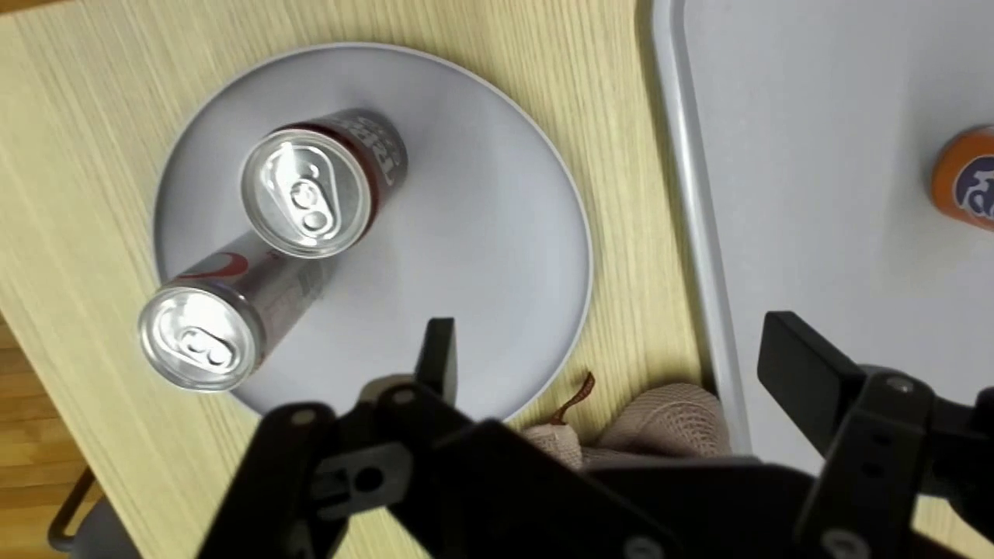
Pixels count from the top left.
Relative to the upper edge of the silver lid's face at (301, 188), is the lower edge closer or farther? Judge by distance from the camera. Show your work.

Normal (right, down, forward): (-0.01, 0.38, -0.92)
Result: Farther

